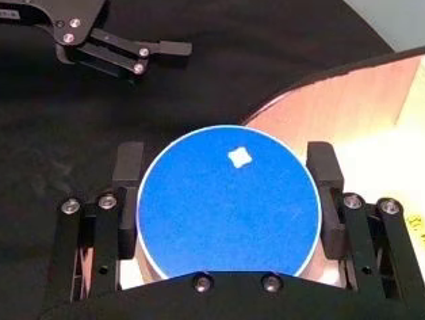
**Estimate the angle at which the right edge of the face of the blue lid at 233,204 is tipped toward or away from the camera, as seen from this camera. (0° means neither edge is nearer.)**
Away from the camera by 2°.

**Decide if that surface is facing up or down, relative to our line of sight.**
Up.

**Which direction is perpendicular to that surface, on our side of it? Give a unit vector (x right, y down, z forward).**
(0.00, -0.61, -0.79)

